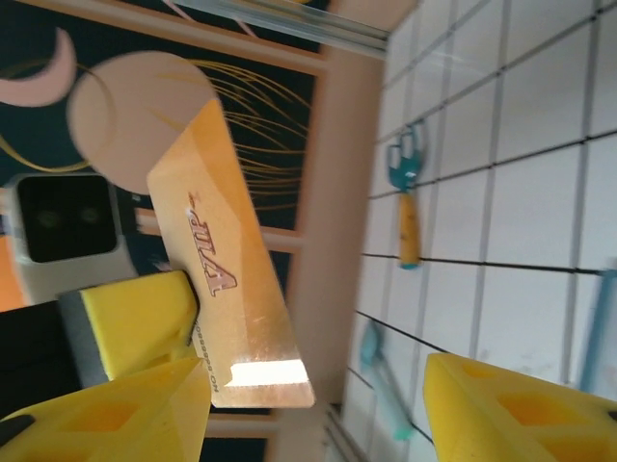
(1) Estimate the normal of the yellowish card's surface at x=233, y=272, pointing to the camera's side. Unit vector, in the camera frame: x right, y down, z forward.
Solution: [-0.70, 0.14, -0.70]
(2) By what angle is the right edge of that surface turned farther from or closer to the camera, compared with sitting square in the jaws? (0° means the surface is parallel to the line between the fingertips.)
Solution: Closer to the camera by 44°.
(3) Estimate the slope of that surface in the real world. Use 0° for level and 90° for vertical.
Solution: 35°.
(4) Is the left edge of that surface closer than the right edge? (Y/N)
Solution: N
